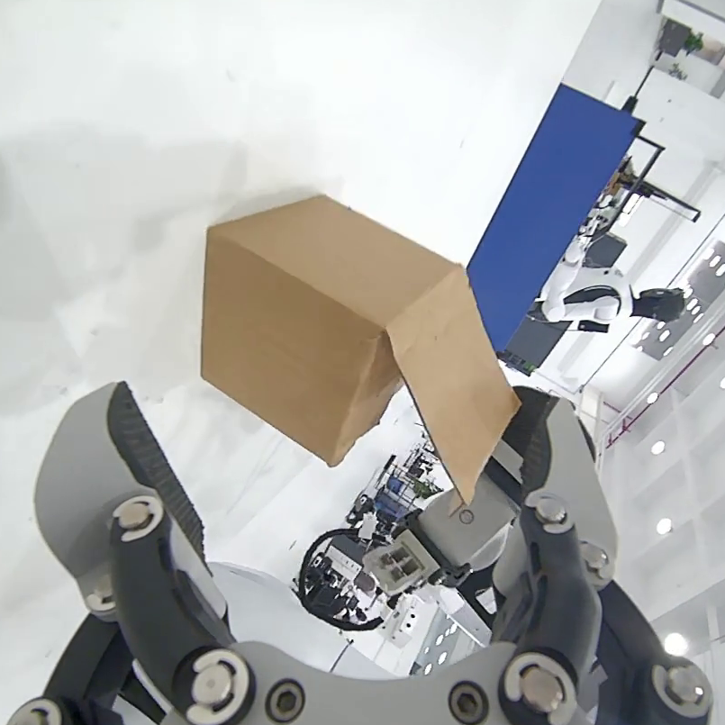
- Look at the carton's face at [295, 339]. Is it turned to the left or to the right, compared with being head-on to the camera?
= left
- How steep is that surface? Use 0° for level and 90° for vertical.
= 90°
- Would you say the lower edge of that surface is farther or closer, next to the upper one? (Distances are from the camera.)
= farther
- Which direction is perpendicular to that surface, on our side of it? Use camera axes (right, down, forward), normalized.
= (-0.49, 0.43, -0.76)
